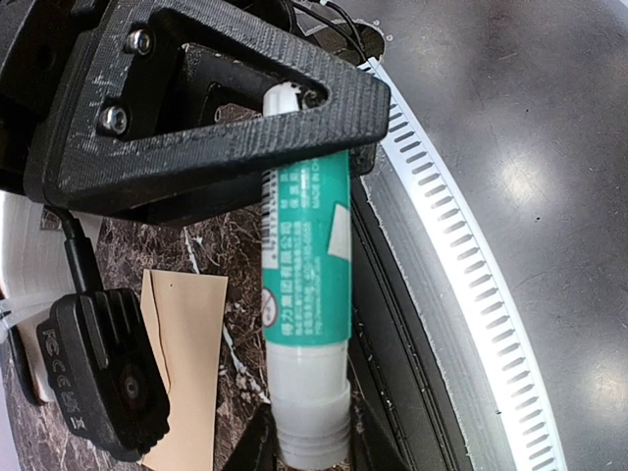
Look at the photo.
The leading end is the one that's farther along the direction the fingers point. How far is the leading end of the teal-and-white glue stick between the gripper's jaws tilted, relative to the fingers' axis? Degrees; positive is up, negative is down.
66
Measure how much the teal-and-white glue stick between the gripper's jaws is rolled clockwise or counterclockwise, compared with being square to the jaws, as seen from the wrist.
0°
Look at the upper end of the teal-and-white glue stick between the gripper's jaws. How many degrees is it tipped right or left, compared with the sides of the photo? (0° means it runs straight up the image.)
1° left
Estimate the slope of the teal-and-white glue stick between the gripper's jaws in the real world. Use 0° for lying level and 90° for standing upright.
14°
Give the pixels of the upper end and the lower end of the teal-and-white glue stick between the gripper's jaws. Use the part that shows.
(306, 151) and (312, 468)
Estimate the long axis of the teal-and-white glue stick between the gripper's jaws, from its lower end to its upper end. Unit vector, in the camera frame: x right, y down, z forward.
(-0.02, -1.00, 0.01)
